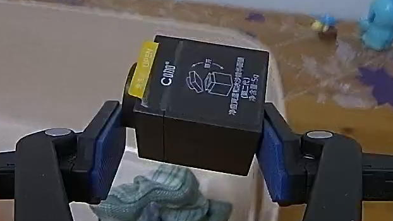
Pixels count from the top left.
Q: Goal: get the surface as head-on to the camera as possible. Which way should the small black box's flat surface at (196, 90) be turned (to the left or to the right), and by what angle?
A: Turn it 2° to the left.
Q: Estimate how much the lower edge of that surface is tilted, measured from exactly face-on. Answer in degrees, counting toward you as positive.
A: 38
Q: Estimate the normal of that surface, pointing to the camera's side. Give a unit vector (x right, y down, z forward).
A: (0.03, -0.58, -0.82)
